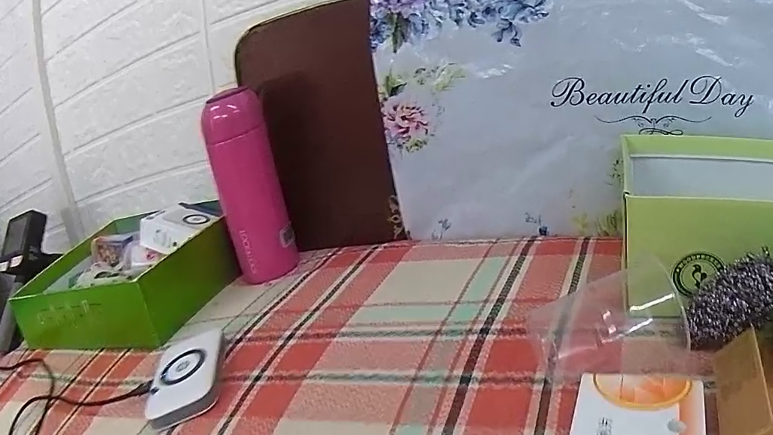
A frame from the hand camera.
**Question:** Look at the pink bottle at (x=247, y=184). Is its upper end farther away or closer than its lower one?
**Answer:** closer

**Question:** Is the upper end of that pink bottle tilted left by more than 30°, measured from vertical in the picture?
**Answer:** no

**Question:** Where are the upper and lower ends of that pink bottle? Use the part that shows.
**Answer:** (x=225, y=90) and (x=275, y=278)

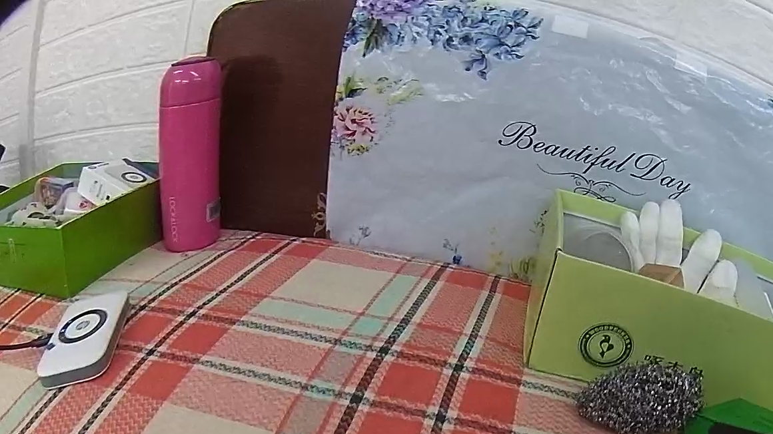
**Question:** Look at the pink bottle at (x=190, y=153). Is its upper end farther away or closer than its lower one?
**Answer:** closer

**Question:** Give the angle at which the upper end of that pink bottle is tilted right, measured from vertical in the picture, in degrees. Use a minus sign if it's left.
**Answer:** 3

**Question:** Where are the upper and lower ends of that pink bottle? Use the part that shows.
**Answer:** (x=199, y=56) and (x=191, y=251)

